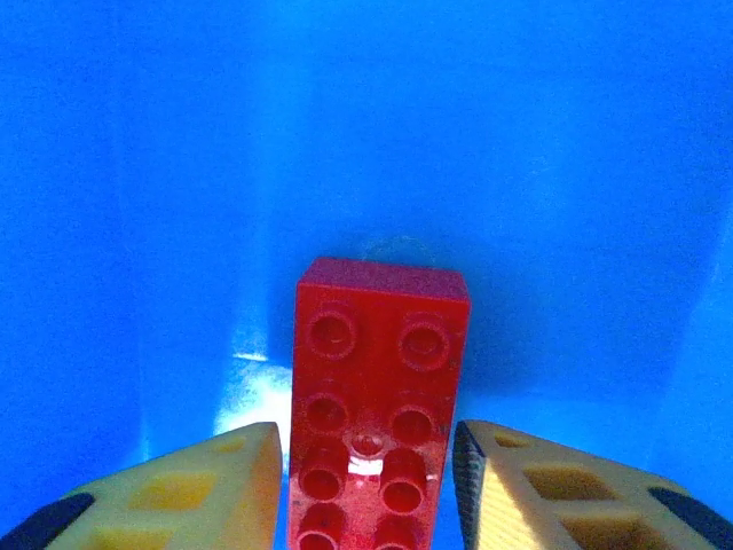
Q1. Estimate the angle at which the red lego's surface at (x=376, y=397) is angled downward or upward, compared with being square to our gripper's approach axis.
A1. upward by 12°

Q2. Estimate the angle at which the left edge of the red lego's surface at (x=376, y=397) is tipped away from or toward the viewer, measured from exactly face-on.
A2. away from the viewer by 5°

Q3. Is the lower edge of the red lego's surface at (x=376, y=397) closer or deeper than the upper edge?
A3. deeper

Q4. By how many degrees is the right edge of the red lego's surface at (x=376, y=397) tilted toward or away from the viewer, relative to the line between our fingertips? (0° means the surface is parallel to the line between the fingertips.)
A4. toward the viewer by 6°

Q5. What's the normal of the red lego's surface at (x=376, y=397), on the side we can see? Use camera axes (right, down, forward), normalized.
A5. [-0.09, 0.24, -0.97]

